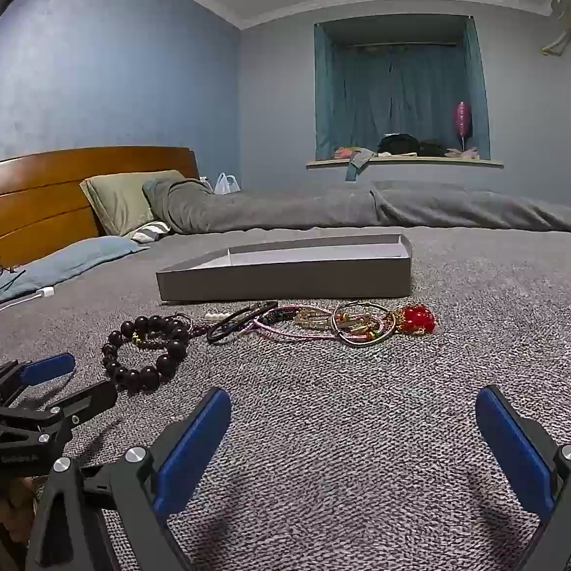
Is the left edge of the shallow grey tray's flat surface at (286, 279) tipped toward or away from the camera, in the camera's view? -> away from the camera
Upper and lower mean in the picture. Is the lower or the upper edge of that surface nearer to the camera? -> the upper edge
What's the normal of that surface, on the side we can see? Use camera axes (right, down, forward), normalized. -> (-0.32, 0.28, -0.91)
